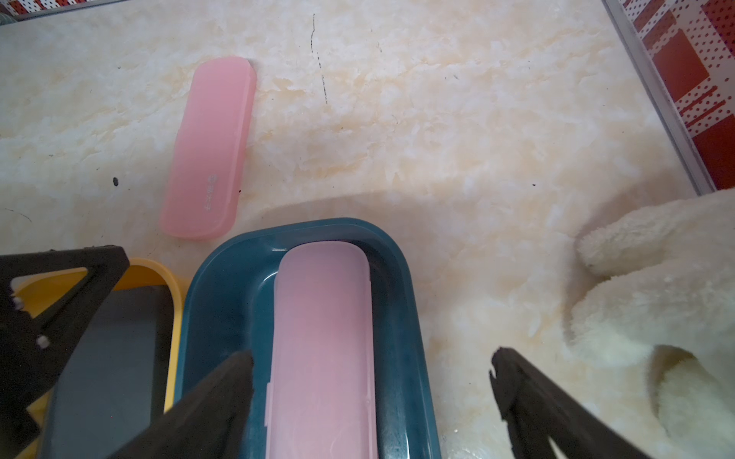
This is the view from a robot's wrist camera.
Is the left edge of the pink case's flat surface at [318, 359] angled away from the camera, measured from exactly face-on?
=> Yes
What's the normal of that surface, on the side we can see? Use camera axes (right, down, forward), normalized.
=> [-0.08, -0.28, -0.96]
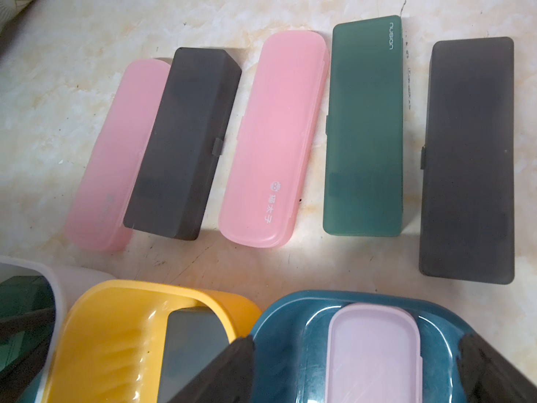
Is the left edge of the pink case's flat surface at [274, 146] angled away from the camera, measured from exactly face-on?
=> Yes
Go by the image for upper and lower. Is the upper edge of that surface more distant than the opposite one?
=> Yes
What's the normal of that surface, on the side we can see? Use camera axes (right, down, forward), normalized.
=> [-0.49, -0.25, -0.84]
